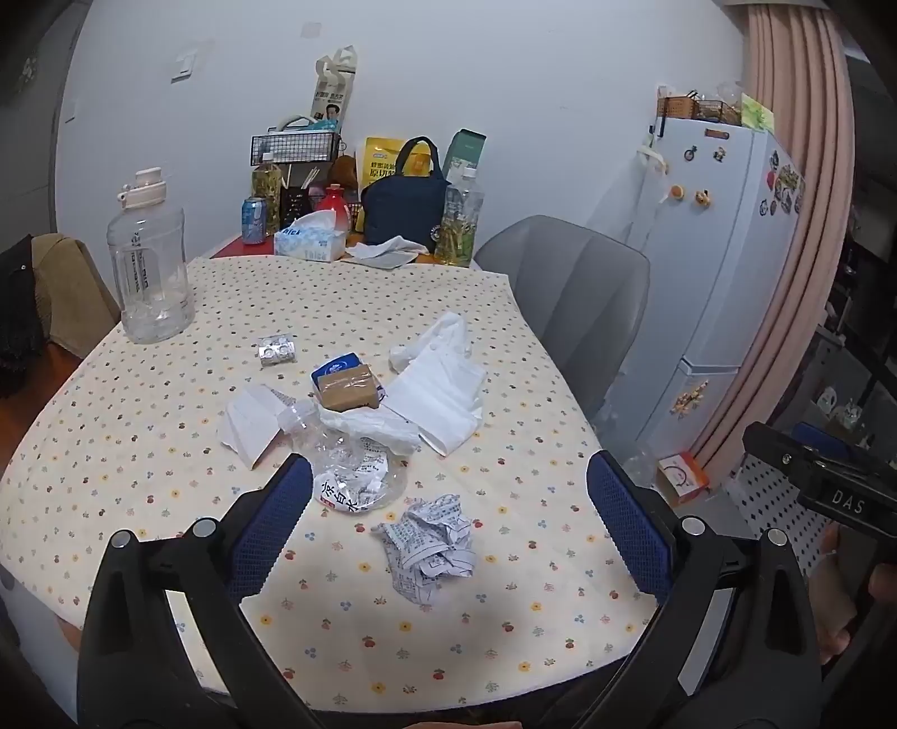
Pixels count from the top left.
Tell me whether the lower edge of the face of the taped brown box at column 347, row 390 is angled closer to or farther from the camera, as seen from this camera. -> Closer to the camera.
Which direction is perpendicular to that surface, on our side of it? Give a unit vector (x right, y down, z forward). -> [0.18, -0.54, -0.82]
